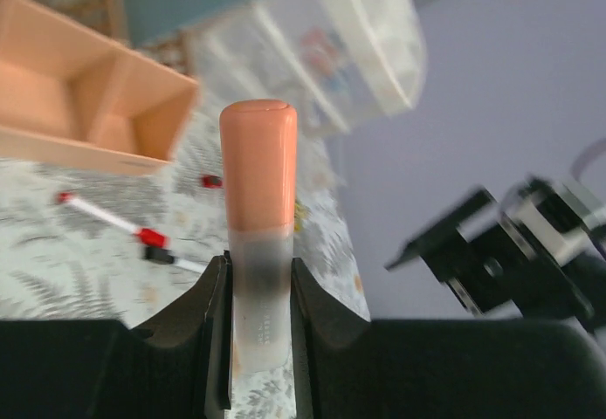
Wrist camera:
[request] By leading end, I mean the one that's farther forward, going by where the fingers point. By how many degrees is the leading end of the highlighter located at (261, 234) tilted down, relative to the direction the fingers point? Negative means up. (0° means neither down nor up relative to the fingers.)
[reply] -66
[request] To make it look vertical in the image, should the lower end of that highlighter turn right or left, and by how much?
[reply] 0 degrees.
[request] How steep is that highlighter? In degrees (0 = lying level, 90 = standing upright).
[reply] 27 degrees.
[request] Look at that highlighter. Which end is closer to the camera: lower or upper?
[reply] Upper.
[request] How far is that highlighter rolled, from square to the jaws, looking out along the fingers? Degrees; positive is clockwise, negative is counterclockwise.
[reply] 0
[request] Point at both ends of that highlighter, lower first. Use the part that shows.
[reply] (262, 372) and (260, 100)
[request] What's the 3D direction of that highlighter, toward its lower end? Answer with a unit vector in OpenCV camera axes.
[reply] (-0.04, 0.90, 0.43)
